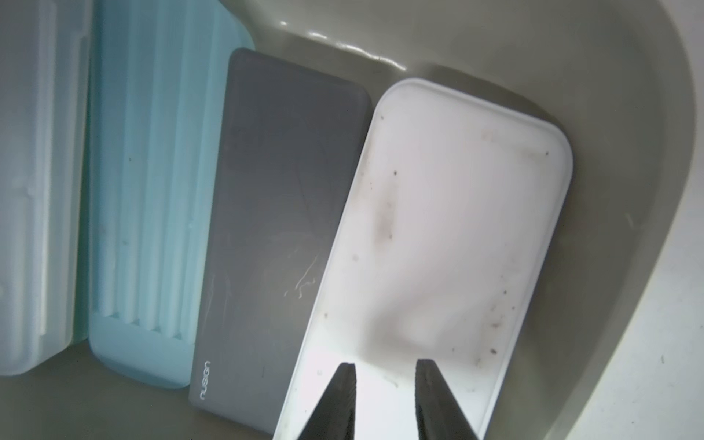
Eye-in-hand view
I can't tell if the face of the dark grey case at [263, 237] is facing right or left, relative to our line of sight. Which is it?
left
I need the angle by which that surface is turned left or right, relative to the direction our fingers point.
left by 5°
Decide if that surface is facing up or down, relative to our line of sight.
down
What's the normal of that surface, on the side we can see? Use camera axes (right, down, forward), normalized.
(-0.14, 0.14, -0.98)
